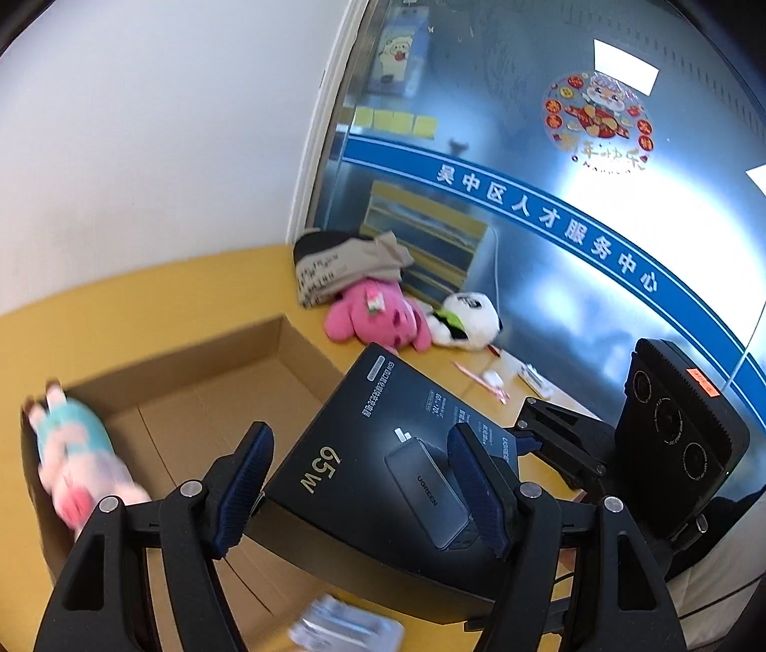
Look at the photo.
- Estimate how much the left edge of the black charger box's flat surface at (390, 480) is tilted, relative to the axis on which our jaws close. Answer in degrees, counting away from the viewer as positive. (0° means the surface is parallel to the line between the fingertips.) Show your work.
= Normal (right, down, forward): (0.47, -0.68, -0.56)
Line between the fingertips: (1.00, 0.01, 0.09)
Result: -24
